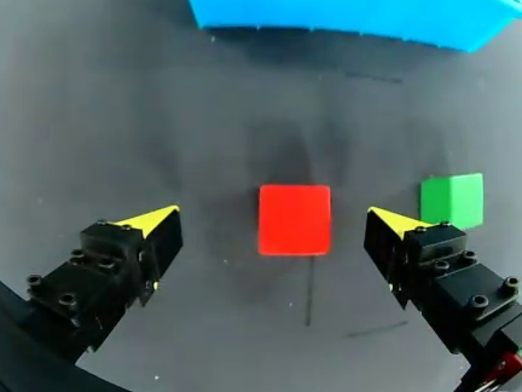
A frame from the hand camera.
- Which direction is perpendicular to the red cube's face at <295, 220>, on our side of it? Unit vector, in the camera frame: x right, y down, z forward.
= (-0.02, 0.02, -1.00)
